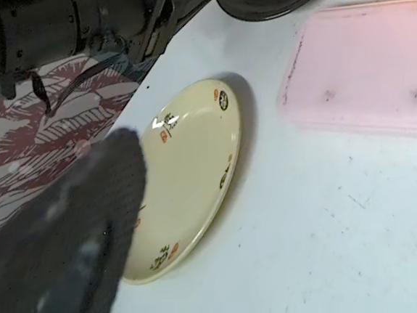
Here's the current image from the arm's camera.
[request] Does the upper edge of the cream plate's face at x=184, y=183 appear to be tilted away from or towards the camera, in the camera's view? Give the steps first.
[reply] Normal (right, down, forward): x=-0.73, y=-0.34, z=-0.60
Result: away
